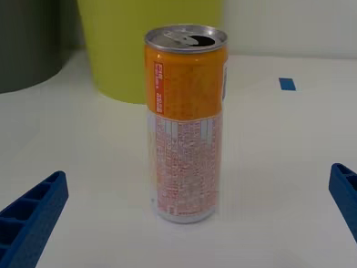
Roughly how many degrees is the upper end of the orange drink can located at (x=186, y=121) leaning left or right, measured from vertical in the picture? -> Right by 1 degree
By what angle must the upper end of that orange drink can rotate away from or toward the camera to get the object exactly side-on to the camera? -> Turn it away from the camera by 35 degrees
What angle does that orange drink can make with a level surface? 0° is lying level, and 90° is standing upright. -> 89 degrees
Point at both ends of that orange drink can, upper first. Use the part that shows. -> (x=188, y=24) and (x=183, y=223)
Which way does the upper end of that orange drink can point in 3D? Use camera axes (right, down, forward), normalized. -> [0.01, -0.83, -0.56]
